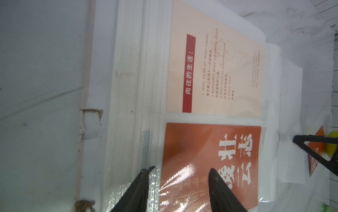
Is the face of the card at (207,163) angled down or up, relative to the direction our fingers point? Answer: Up
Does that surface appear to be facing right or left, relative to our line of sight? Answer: Right
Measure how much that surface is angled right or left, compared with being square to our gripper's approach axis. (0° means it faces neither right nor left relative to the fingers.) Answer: 25° right
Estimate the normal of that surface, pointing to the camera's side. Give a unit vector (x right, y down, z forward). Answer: [0.35, 0.06, -0.94]
